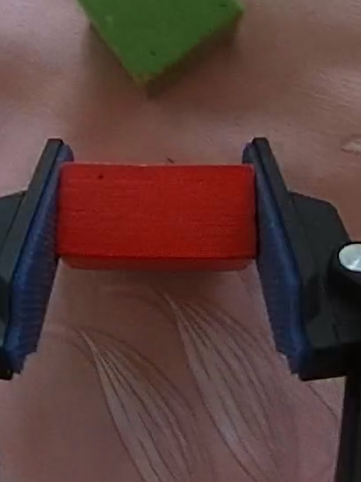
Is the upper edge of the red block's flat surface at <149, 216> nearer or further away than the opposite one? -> further away
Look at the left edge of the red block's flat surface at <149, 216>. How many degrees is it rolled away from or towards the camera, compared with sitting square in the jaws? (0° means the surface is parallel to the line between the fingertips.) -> 1° away
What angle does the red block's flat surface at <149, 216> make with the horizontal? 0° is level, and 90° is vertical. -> 6°
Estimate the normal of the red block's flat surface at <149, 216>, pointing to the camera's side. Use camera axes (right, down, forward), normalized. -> x=0.03, y=-0.10, z=-0.99
